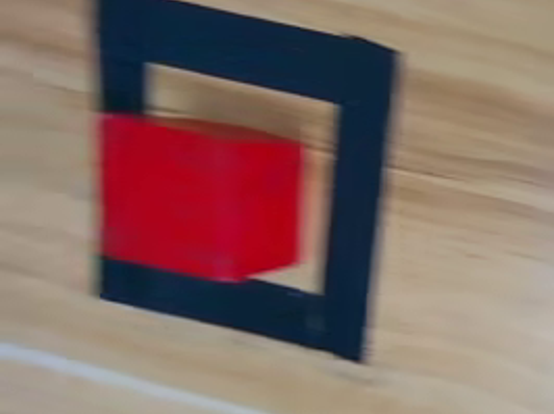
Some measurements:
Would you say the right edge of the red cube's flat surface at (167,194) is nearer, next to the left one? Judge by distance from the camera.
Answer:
Yes.
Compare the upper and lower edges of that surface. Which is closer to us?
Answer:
Upper.
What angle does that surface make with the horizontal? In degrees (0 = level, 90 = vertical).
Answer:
3 degrees.
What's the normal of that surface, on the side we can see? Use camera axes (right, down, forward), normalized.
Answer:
x=-0.53, y=0.15, z=-0.84
